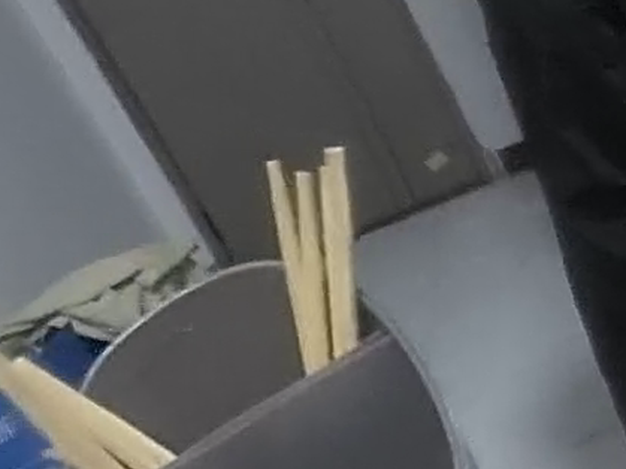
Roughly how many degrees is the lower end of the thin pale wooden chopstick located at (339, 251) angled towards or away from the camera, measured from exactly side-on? 12° away
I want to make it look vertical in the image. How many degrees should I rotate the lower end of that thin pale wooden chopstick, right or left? turn it 3° left
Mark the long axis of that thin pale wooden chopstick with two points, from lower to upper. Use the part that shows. (344, 357) and (332, 147)
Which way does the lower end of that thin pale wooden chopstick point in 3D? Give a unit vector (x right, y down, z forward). (0.06, 0.98, 0.19)
